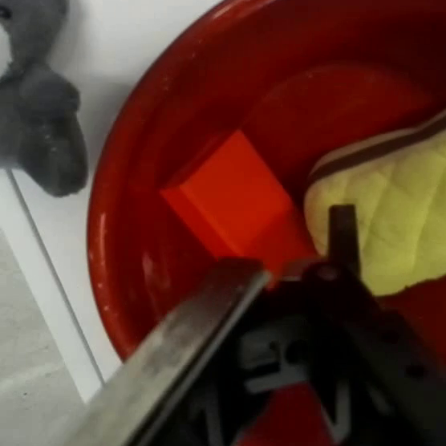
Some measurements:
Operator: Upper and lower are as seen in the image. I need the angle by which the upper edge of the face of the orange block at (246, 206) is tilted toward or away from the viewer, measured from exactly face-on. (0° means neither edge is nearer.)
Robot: 7 degrees away.
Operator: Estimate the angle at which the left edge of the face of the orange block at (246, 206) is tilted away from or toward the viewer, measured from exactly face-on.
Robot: 31 degrees toward.
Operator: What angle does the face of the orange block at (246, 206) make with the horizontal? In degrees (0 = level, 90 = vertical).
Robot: 39 degrees.
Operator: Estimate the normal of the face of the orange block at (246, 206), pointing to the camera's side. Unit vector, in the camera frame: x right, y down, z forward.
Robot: (0.47, -0.08, -0.88)
